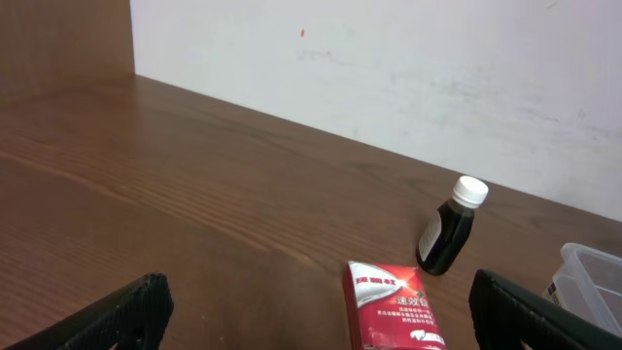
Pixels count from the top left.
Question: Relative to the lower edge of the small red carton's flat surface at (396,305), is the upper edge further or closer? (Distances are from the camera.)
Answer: Further.

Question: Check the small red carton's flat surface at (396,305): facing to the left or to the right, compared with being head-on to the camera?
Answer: Right.

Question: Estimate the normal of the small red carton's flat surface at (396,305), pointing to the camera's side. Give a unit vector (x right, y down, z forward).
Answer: [0.11, -0.87, -0.48]

